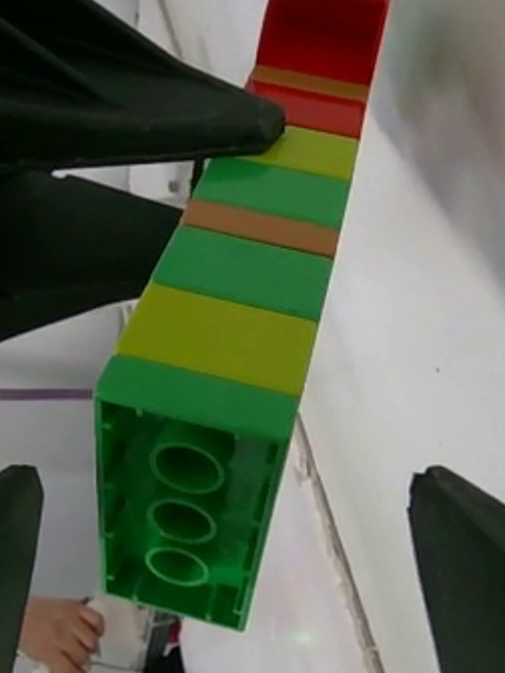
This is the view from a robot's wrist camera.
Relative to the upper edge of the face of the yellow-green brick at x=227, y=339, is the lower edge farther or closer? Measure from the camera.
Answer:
Closer.
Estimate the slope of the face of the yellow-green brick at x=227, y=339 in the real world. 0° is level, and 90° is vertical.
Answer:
87°.
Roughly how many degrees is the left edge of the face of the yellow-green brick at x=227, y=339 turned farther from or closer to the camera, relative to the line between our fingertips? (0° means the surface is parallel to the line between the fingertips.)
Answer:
Closer to the camera by 4°.
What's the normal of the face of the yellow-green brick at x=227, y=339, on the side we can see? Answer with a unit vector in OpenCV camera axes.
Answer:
[0.08, -0.72, -0.69]
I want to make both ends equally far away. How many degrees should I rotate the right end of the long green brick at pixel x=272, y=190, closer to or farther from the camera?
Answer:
Turn it farther from the camera by 10°.
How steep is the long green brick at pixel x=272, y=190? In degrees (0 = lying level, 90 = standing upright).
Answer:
58°.
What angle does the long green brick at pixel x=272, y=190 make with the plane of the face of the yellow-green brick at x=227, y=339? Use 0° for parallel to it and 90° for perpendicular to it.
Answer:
1°.
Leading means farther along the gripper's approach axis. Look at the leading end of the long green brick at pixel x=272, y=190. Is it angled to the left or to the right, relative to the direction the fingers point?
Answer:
To the left.
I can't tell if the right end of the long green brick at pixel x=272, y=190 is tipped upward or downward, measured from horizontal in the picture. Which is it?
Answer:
Downward.
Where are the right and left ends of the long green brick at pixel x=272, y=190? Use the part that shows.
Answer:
x=346, y=206 and x=197, y=174
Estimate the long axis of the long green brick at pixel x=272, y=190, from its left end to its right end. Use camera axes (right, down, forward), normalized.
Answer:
[0.96, 0.24, -0.15]
